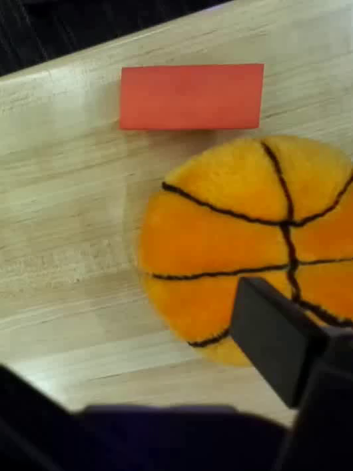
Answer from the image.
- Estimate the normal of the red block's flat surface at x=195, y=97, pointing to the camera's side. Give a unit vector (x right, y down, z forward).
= [0.17, 0.21, -0.96]
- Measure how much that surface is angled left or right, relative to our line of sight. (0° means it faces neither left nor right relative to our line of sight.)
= 11 degrees right.
